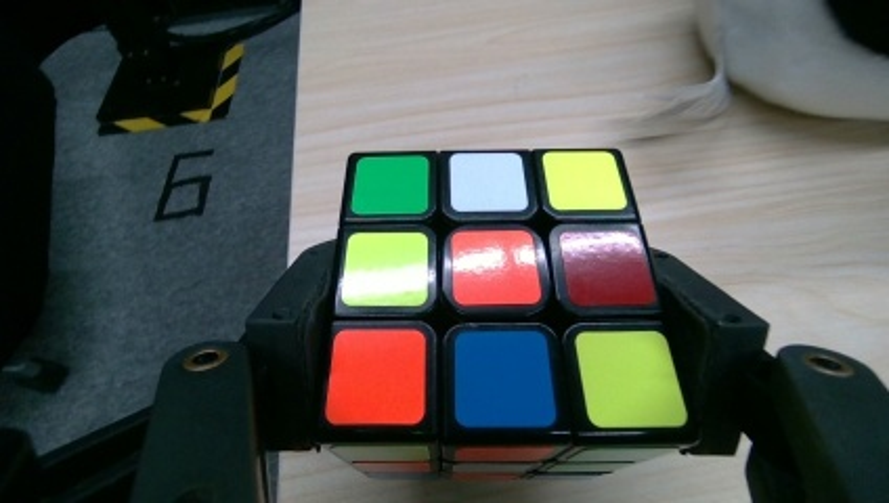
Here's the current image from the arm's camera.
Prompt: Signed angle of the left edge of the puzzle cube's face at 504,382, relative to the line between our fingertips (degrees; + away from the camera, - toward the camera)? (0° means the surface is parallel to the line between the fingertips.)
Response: 2

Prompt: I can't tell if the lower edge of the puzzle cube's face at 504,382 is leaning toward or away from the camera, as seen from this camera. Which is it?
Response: Toward.

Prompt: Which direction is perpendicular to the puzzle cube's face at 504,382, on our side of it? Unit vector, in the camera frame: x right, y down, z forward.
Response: [-0.04, -0.56, -0.83]

